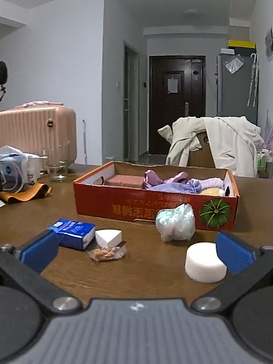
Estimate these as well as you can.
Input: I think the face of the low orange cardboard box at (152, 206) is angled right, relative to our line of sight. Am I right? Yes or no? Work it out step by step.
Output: Normal (right, down, forward): x=-0.28, y=0.32, z=-0.91
Result: no
